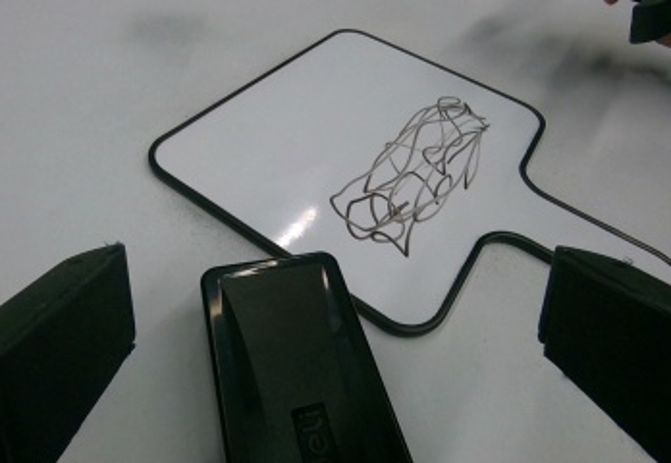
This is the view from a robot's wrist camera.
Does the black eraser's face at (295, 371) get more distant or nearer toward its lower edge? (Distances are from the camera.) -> nearer
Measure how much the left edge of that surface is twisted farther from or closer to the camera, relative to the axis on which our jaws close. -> closer to the camera by 7°
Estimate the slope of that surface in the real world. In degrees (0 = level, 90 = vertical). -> 0°
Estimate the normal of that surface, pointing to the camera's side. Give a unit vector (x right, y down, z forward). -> (0.18, -0.62, -0.77)
